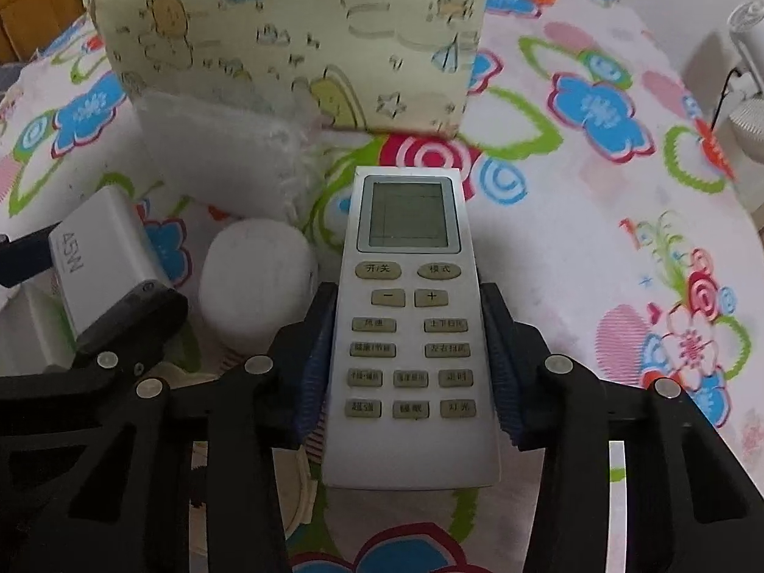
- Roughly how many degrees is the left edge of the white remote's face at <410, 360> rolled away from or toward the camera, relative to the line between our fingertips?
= 1 degree away
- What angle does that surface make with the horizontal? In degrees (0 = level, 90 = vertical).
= 12 degrees
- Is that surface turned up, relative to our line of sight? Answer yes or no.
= yes
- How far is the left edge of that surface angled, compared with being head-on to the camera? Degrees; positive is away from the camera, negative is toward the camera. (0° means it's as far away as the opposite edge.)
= 1
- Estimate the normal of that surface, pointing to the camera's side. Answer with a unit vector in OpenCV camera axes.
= (-0.07, -0.54, -0.84)
